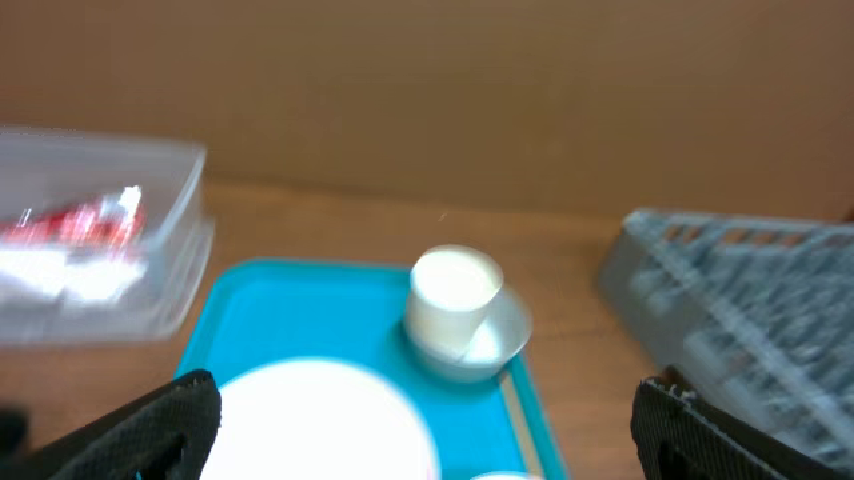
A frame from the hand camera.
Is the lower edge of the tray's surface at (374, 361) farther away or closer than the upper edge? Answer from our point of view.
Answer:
closer
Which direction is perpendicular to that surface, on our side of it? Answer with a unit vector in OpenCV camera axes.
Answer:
(0.17, -0.81, -0.56)
